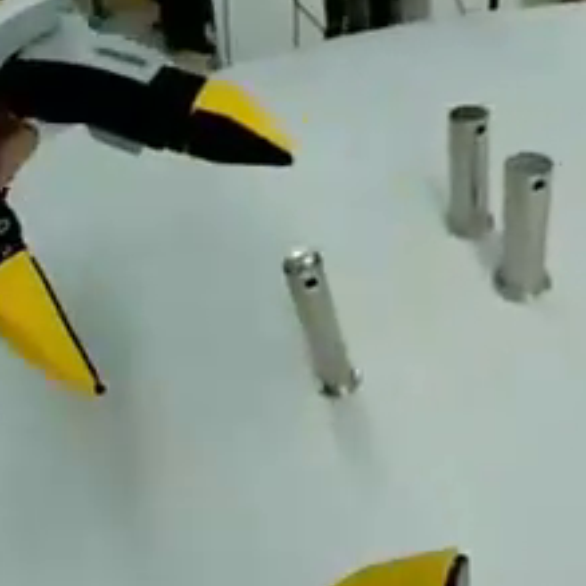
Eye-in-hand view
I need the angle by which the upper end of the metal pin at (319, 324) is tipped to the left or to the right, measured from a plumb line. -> 0 degrees
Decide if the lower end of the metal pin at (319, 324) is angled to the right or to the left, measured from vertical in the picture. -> Right
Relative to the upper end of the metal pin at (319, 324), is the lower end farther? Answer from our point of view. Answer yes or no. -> Yes
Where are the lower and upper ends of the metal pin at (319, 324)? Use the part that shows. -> (342, 396) and (298, 251)
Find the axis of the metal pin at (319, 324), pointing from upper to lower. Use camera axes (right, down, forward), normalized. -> x=0.24, y=0.73, z=0.64
